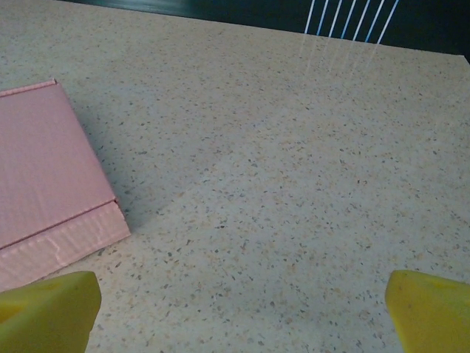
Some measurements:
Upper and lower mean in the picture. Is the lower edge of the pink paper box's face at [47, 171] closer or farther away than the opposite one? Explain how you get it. Normal (right, down, forward): (0.08, -0.63, -0.77)
Result: Closer.
